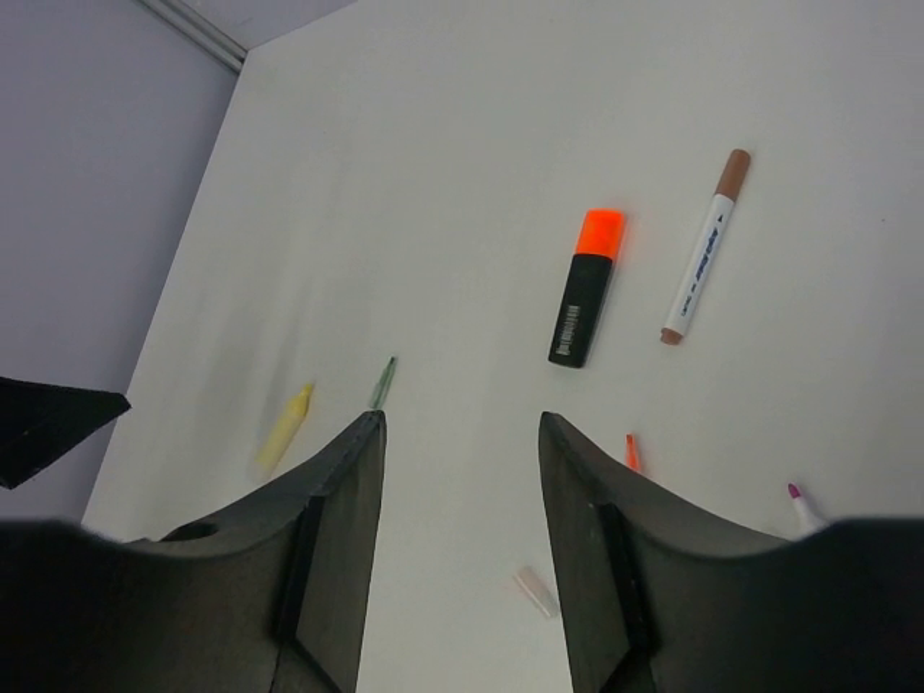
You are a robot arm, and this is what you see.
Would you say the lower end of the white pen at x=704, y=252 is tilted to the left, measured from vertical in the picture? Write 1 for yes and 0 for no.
1
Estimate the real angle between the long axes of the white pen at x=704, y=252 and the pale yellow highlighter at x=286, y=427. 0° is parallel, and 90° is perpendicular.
13°
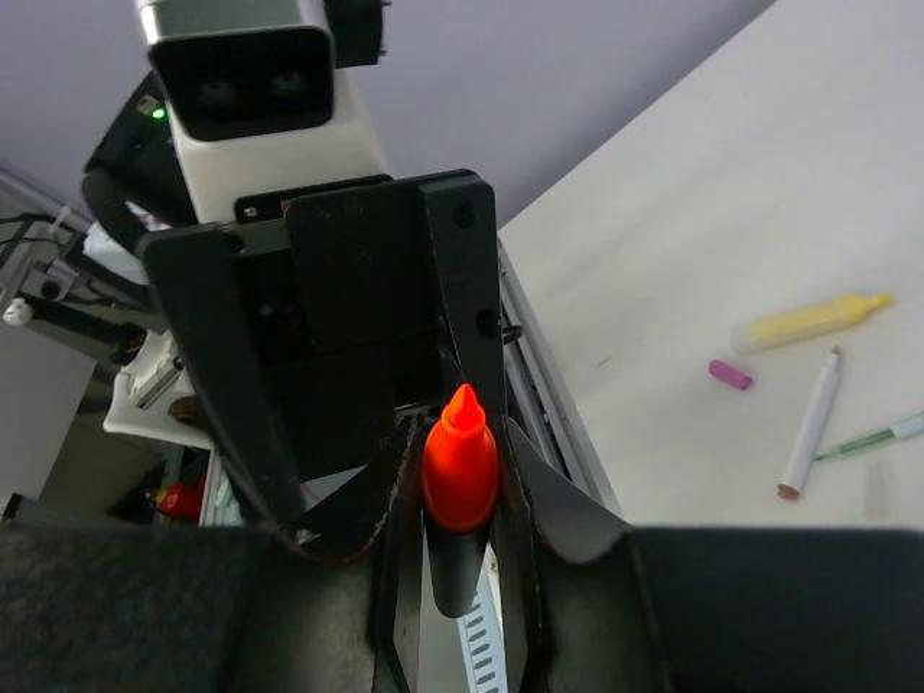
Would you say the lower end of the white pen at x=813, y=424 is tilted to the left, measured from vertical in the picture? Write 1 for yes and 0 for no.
1
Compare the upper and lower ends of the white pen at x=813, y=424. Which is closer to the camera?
the lower end
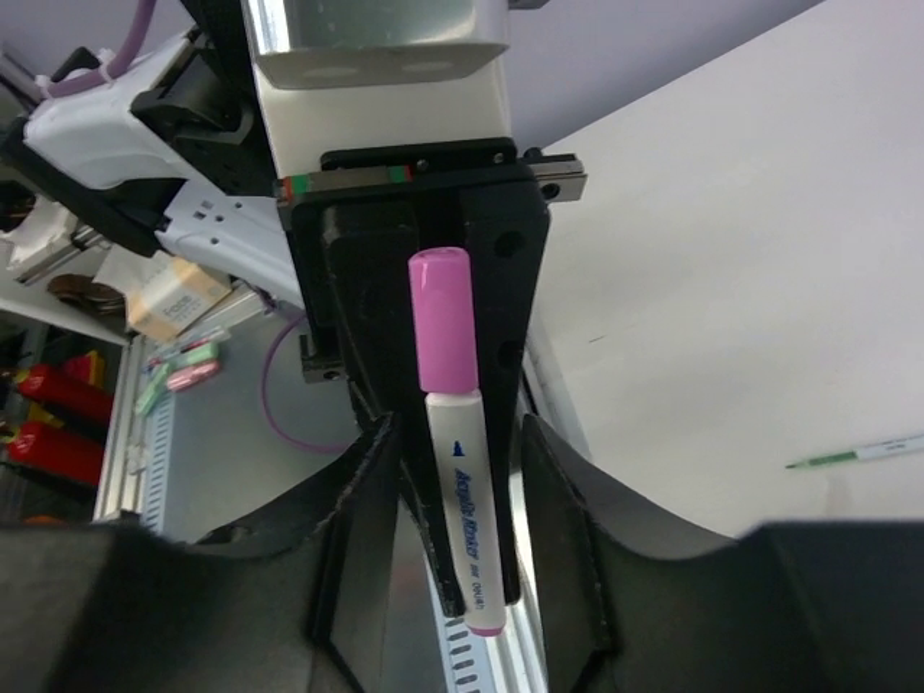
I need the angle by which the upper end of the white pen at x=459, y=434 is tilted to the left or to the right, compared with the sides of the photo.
8° to the left
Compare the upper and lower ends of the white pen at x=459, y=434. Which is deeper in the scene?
the lower end
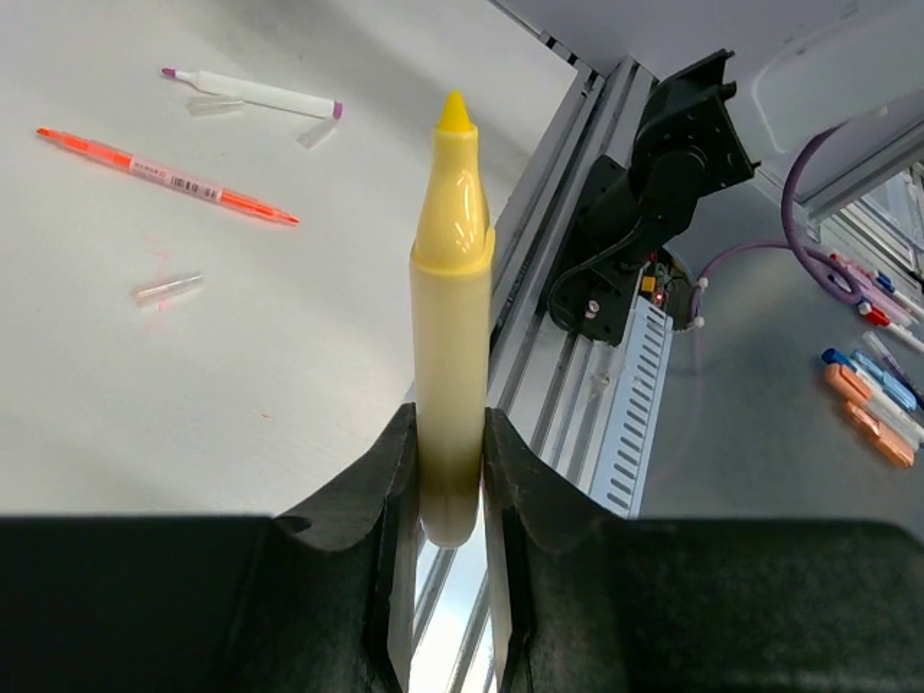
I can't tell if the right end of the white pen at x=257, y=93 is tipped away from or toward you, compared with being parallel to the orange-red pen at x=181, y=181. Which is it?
away from me
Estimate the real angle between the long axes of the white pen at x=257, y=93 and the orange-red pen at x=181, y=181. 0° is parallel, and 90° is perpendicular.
16°
